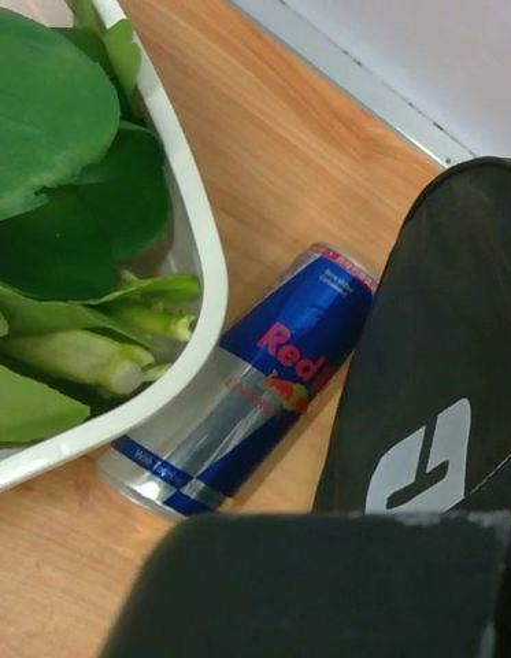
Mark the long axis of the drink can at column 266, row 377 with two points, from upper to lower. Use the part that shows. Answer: column 357, row 260 and column 159, row 514
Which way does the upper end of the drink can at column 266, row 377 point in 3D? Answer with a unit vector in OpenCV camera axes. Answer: x=0.58, y=-0.79, z=0.20
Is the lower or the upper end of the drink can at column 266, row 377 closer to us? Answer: The lower end.
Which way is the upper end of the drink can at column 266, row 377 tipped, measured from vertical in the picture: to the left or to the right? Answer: To the right.
